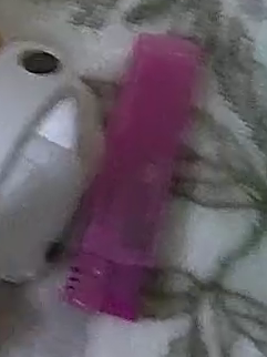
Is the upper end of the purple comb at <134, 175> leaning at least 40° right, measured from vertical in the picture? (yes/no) no
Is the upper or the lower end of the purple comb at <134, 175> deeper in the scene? upper
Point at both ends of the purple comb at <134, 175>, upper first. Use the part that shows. <173, 36> and <96, 313>
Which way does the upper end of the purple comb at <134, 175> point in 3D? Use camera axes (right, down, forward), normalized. x=0.26, y=-0.92, z=0.30
